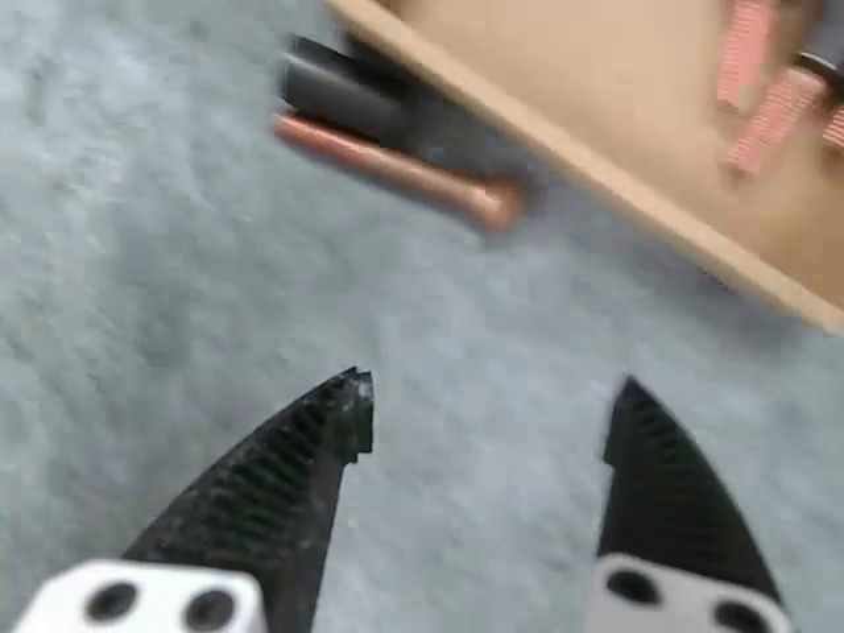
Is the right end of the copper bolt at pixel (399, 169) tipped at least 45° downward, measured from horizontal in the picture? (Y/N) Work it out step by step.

Ends: right (518, 215); left (274, 119)
Result: N

